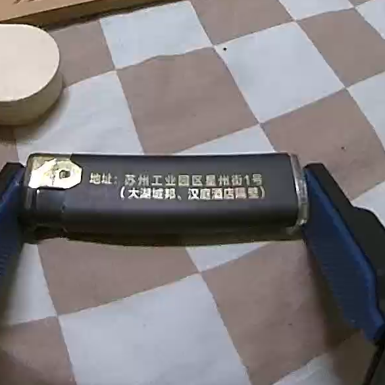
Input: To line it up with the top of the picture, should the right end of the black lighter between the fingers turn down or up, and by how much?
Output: 0°
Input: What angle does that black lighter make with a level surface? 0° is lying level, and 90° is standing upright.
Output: 3°
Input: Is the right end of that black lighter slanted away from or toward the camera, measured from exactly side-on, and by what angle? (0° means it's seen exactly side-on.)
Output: 2° away
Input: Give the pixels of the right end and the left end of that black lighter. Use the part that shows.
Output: column 307, row 191 and column 23, row 192
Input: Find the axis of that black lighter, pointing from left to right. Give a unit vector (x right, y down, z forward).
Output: [1.00, -0.01, 0.09]
